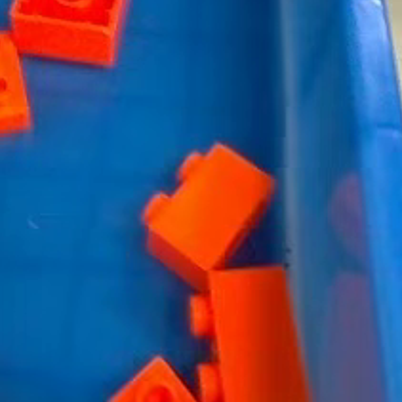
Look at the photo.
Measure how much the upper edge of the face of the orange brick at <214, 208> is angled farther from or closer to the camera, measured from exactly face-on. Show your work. Normal (right, down, forward): [0.06, -0.47, -0.88]
Result: Farther by 27 degrees.
